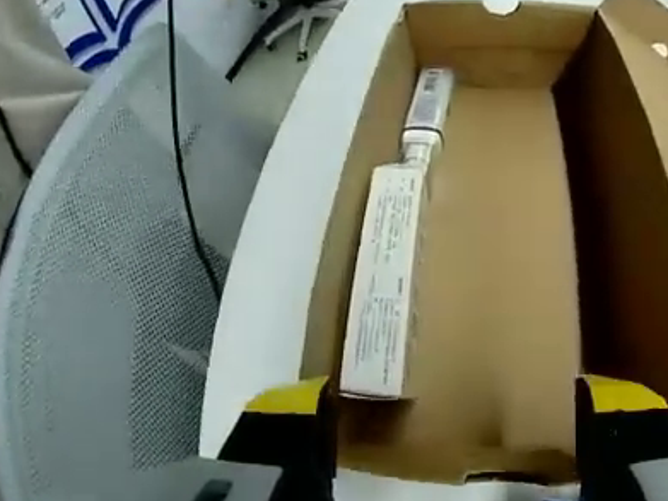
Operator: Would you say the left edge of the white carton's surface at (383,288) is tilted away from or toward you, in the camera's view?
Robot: Away.
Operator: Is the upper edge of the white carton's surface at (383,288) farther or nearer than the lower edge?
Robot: Farther.
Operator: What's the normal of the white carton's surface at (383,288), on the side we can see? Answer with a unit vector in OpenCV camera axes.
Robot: (-0.32, -0.40, -0.86)
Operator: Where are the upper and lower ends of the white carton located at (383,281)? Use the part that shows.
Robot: (399,164) and (371,399)
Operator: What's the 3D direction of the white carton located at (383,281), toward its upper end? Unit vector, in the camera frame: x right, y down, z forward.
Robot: (0.18, -0.91, 0.36)
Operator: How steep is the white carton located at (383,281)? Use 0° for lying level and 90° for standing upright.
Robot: 1°.
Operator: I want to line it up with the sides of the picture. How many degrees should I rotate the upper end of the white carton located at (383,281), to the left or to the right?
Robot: Turn it 7° left.
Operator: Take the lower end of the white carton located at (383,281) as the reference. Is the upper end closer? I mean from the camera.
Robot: No.
